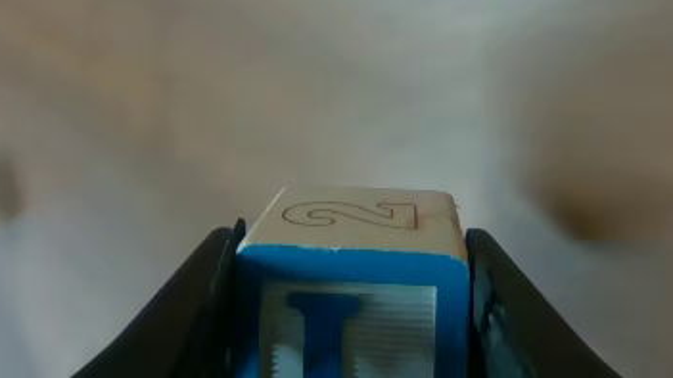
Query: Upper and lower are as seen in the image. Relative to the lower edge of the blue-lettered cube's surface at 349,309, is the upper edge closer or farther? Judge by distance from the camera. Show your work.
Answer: Normal (right, down, forward): x=-0.09, y=0.35, z=-0.93
Result: closer
